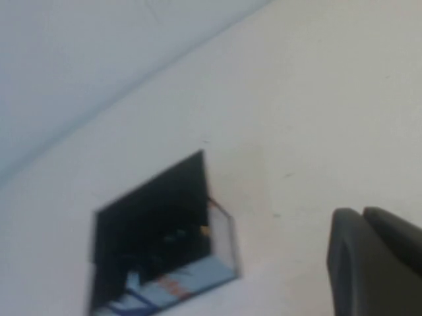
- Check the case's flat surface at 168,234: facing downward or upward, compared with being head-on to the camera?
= Up
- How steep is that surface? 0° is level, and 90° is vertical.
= 8°
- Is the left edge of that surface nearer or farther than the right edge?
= Farther
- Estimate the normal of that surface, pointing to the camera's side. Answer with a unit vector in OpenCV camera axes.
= (-0.61, -0.51, -0.60)
